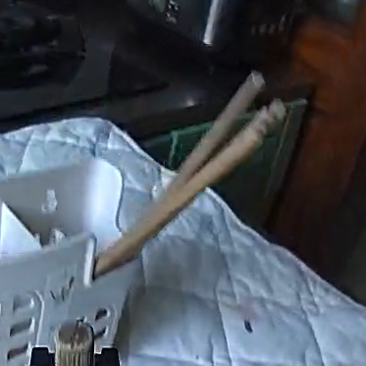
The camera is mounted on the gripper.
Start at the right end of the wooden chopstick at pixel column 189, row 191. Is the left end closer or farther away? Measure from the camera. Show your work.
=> Ends: left column 91, row 274; right column 285, row 107
Axis, right to left (right, down, forward): (-0.63, 0.55, 0.55)
Result: Farther away.
